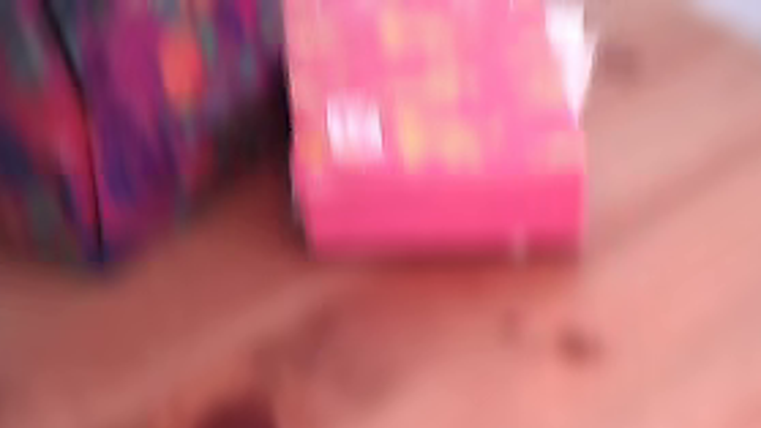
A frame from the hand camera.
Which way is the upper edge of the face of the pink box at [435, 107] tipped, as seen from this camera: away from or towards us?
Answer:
away
